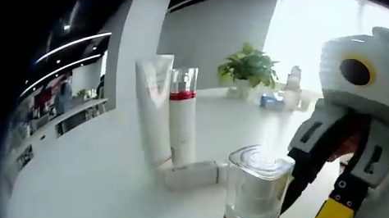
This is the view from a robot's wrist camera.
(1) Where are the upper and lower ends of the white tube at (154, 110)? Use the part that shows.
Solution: (156, 56) and (160, 165)
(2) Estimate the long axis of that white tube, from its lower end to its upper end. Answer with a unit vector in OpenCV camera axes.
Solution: (-0.01, -0.98, -0.17)
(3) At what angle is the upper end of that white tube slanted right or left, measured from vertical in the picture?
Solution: 2 degrees left.
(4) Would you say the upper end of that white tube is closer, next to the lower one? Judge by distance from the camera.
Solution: Yes.
